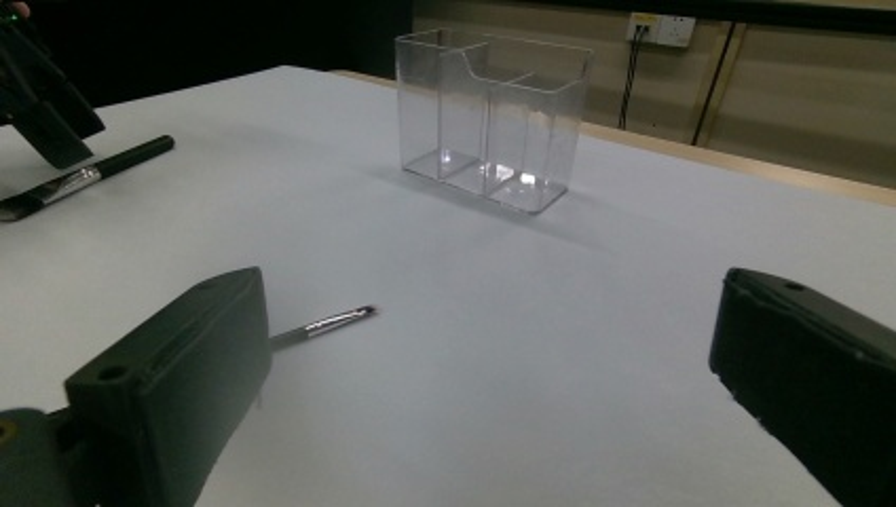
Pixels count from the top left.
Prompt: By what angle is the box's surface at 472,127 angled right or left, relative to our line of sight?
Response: 36° left

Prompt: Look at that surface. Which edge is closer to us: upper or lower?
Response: upper

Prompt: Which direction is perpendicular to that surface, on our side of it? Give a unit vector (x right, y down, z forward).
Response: x=-0.60, y=0.46, z=-0.65

